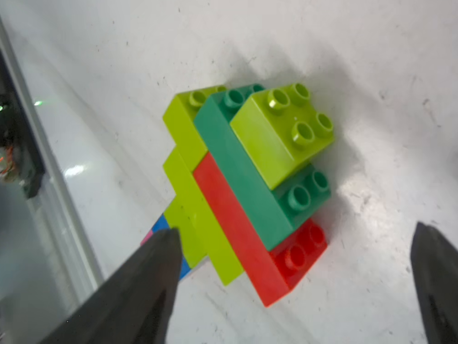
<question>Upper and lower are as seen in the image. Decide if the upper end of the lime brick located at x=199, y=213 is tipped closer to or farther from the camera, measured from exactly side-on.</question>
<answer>farther from the camera</answer>
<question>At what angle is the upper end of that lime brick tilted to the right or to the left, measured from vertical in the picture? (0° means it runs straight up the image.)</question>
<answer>28° to the left</answer>
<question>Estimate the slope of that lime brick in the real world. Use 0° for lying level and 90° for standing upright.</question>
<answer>1°</answer>
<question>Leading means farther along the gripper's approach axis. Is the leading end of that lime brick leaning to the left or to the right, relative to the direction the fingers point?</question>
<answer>to the left</answer>
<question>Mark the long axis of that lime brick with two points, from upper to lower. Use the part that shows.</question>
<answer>x=167, y=153 and x=234, y=278</answer>
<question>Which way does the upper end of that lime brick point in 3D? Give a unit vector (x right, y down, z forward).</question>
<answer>[-0.55, -0.82, 0.18]</answer>
